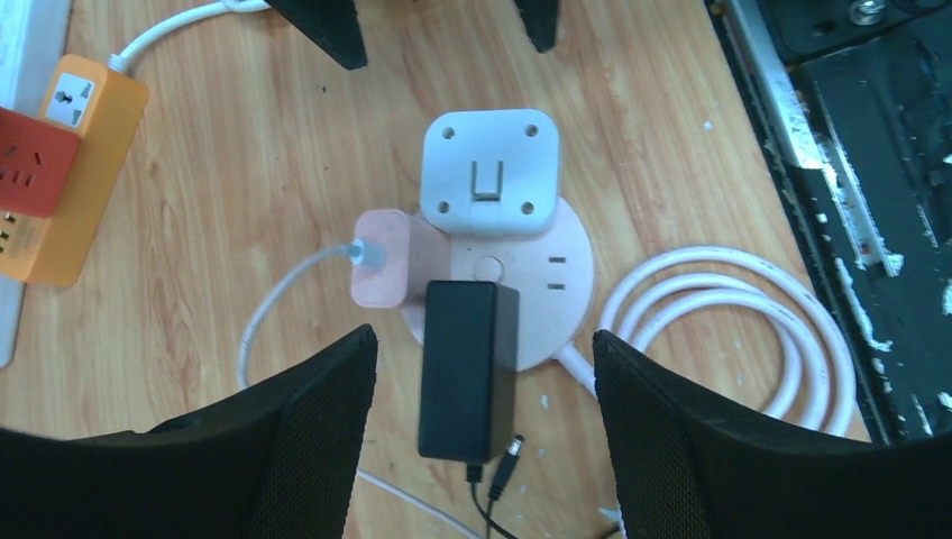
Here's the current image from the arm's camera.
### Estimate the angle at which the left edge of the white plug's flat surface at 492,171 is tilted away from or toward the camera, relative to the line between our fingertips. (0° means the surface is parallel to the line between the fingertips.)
15 degrees away

